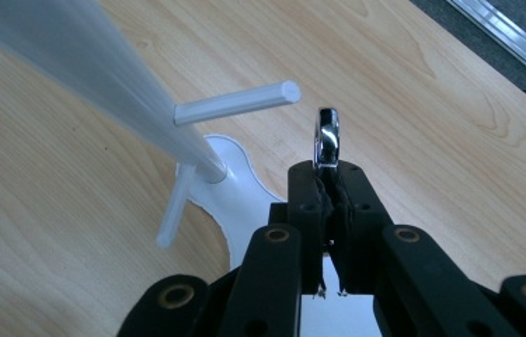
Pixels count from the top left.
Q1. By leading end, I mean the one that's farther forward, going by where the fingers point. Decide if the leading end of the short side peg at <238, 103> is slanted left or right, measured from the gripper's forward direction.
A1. left

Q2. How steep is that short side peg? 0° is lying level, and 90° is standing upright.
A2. 31°

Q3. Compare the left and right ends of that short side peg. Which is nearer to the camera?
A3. right

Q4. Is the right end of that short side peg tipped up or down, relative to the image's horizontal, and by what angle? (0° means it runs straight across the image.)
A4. up by 12°

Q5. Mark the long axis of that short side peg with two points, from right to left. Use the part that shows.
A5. <300, 90> and <173, 117>

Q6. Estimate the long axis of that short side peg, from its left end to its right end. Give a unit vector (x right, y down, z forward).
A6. (0.82, -0.07, -0.56)

